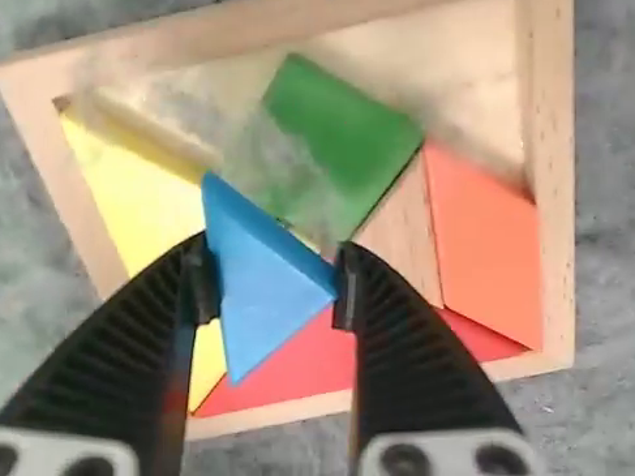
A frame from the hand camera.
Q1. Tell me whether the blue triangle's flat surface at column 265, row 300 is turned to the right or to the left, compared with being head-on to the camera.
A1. left

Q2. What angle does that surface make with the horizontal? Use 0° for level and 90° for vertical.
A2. 17°

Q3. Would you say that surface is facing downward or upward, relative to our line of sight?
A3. down

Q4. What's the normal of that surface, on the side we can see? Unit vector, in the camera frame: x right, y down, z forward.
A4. x=-0.20, y=0.43, z=-0.88

